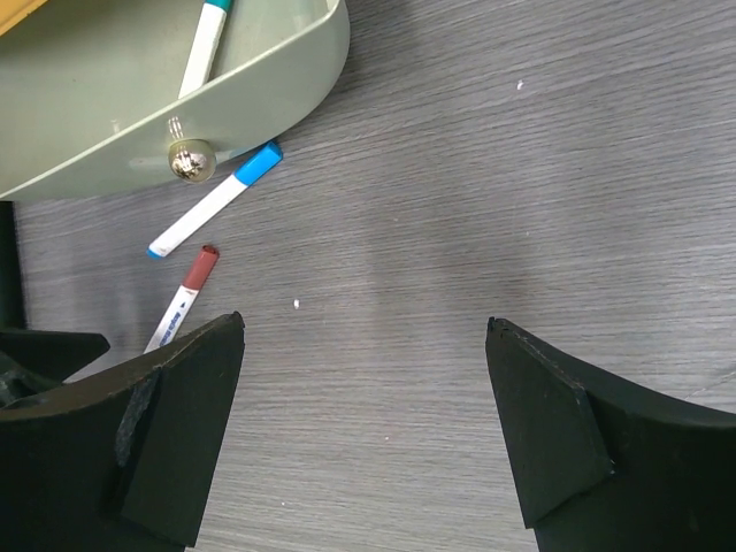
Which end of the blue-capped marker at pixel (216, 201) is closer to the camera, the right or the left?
right
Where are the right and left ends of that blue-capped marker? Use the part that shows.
(279, 147) and (151, 257)
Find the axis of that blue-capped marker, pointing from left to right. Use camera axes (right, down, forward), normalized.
[0.78, -0.47, -0.42]
